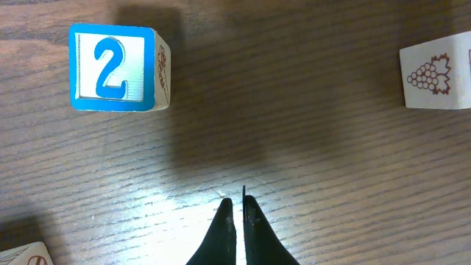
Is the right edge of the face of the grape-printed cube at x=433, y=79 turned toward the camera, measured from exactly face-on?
Yes.
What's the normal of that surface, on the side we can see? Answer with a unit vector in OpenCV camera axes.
[-0.98, 0.20, -0.03]
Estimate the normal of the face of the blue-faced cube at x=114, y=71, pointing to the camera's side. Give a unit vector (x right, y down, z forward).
[0.07, 0.11, -0.99]
